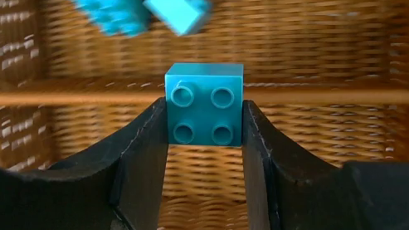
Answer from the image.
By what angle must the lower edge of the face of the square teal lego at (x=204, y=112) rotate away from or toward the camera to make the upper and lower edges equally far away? turn it toward the camera by 24°
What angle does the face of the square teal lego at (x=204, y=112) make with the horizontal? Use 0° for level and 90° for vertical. 11°
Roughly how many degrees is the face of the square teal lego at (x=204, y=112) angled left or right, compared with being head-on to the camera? left by 6°
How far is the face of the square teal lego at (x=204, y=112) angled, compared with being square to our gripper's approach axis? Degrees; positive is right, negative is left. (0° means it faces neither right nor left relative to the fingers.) -3
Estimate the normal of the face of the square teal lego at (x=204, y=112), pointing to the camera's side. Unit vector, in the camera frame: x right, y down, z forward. x=-0.10, y=0.41, z=-0.91
